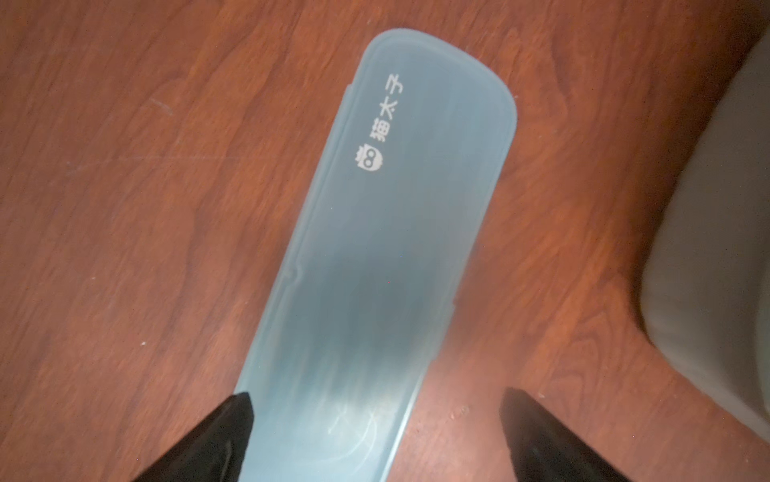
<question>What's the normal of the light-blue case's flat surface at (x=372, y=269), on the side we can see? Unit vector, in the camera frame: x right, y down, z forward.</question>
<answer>(0.10, -0.01, -0.99)</answer>
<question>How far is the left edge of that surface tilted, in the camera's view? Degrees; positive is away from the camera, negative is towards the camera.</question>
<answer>-3</answer>
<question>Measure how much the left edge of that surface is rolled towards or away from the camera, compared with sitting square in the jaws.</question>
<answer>5 deg towards the camera</answer>
